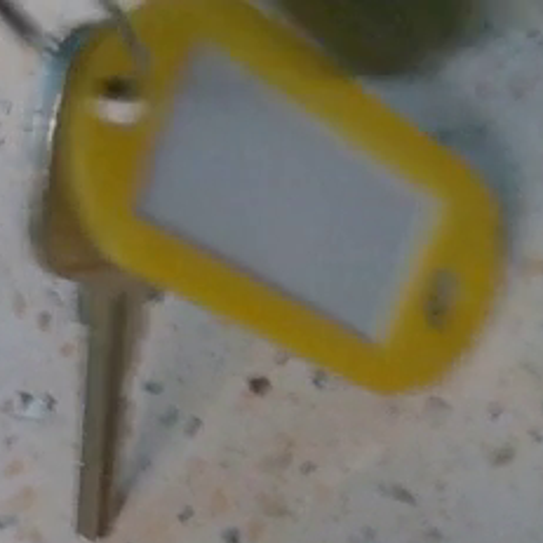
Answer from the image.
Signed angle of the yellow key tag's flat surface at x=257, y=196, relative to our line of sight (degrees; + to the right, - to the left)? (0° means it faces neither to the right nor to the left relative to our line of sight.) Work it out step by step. Normal (right, down, forward): x=0.66, y=0.03, z=-0.75
Result: 40
